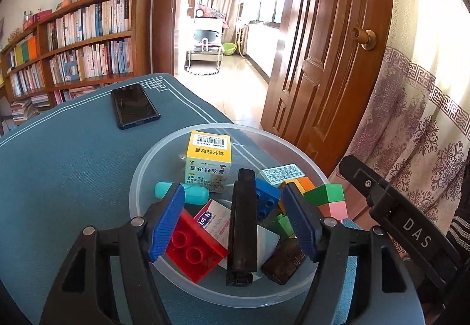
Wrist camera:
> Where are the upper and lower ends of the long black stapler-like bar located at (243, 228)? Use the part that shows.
(245, 168) and (240, 286)
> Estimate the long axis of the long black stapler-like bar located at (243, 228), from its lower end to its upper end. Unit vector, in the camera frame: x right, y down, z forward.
(0.05, -0.69, 0.72)
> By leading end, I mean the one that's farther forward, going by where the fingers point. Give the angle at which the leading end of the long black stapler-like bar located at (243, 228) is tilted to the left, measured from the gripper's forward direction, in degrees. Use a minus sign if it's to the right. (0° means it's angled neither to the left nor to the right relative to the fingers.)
-4
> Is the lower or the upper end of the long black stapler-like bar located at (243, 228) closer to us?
Lower.
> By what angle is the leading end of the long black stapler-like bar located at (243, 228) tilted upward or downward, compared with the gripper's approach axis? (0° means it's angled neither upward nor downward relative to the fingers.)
21 degrees up.
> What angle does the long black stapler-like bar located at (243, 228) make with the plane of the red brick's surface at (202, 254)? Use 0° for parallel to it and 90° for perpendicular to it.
23 degrees.
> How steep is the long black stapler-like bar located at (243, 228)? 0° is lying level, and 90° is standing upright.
3 degrees.
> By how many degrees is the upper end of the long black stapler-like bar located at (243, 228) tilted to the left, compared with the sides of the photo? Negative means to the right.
-2
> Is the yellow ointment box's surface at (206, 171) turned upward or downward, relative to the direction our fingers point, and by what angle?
20 degrees down.
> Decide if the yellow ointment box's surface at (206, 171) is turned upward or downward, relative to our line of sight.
Down.
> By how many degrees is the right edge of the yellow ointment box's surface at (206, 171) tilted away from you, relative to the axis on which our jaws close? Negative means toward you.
2
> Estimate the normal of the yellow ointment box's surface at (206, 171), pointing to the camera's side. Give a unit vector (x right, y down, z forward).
(0.05, 0.68, -0.74)
